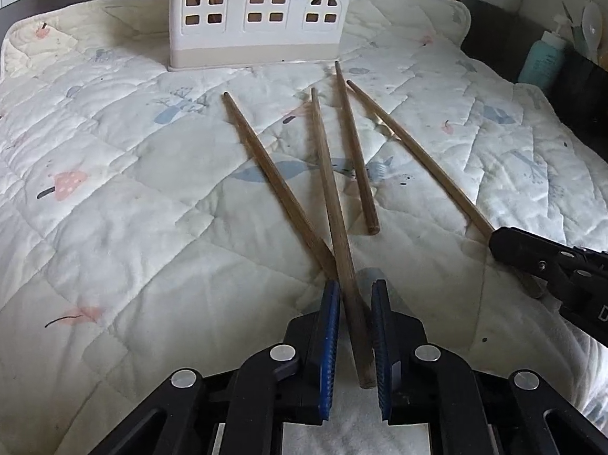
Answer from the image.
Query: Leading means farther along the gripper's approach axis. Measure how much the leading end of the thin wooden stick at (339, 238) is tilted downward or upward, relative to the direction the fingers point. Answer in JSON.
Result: {"direction": "up", "degrees": 31}
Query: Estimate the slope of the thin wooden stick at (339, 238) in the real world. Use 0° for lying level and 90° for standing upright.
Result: 0 degrees
